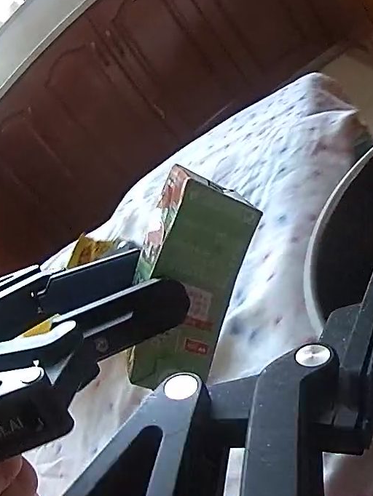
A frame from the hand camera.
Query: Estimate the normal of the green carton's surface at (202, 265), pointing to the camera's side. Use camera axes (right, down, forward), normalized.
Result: [0.20, 0.46, -0.87]
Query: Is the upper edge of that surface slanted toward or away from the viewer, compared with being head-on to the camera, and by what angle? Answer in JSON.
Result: {"direction": "toward", "degrees": 30}
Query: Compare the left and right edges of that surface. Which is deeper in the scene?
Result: right
